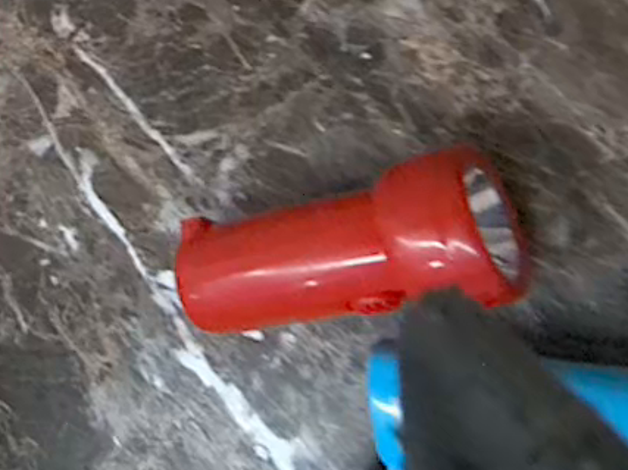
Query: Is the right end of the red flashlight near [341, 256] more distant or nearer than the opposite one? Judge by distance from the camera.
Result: Nearer
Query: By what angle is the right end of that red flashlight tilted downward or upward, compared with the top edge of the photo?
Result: Up by 14°
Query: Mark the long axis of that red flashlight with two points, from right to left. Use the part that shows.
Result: [514, 213] and [179, 296]
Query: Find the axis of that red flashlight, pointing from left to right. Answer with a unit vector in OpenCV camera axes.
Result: (0.84, -0.25, -0.48)
